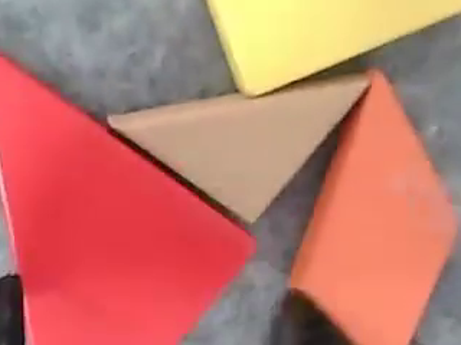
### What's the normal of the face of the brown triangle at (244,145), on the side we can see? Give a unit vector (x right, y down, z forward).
(0.22, 0.45, -0.87)

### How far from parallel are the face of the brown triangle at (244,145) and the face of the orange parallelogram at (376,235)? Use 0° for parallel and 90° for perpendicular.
14°

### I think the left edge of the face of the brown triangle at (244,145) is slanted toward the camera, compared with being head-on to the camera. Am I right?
Yes

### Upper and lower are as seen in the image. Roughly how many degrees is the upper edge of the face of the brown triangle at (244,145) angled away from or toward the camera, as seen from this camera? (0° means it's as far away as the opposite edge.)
Toward by 25°

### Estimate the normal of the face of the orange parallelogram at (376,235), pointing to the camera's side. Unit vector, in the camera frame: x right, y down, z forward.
(0.23, 0.22, -0.95)

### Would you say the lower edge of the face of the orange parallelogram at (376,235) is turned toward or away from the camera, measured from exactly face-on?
Away

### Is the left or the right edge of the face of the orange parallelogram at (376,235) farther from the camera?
Right

